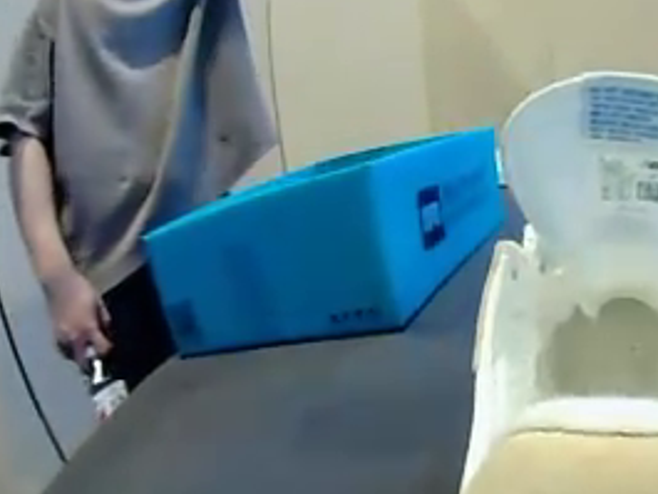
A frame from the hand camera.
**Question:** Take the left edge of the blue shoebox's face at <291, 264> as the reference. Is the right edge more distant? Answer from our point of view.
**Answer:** no

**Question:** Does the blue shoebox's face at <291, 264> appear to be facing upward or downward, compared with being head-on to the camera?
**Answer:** downward

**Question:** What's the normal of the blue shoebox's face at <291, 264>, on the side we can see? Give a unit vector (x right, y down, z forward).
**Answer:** x=-0.50, y=0.31, z=-0.81

